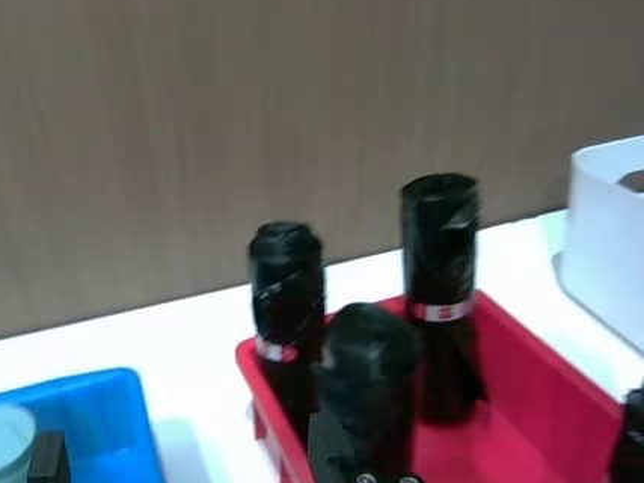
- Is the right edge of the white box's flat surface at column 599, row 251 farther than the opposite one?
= no
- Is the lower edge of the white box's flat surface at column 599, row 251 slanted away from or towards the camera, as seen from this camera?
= away
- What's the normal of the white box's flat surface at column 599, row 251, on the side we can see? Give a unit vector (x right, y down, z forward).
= [-0.93, 0.28, -0.25]
